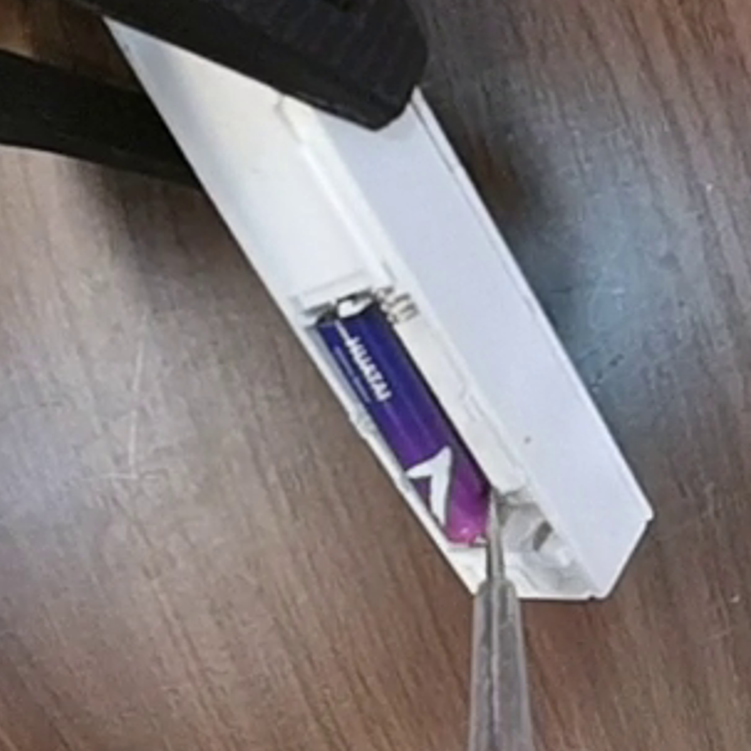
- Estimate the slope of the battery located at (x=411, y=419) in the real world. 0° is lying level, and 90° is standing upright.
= 6 deg
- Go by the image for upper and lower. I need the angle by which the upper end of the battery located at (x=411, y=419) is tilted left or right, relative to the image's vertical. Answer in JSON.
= {"direction": "left", "degrees": 32}
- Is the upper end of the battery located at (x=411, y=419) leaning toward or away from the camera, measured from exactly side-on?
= toward
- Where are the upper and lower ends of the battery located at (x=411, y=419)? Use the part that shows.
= (x=337, y=300) and (x=486, y=538)
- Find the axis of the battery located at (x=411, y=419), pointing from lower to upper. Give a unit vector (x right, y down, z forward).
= [-0.51, -0.82, -0.26]
